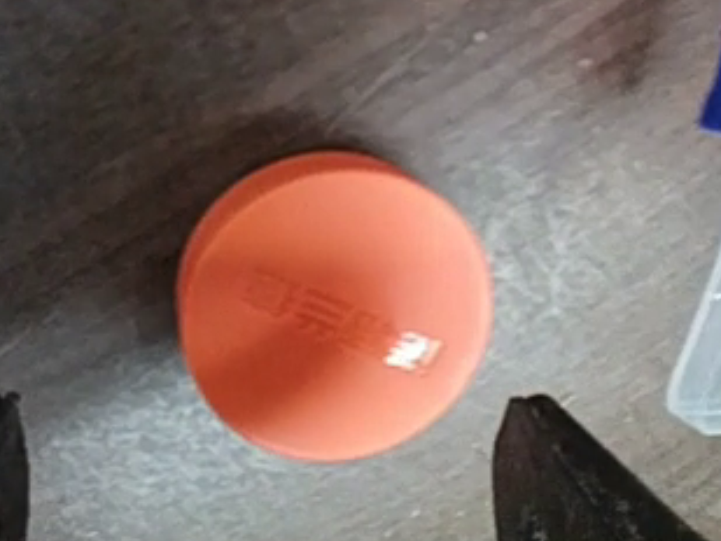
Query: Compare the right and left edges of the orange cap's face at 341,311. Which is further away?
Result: The right edge
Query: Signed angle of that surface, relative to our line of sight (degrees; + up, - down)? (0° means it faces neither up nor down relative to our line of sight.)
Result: -18
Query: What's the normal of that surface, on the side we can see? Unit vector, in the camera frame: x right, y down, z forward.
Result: x=0.23, y=0.25, z=-0.94
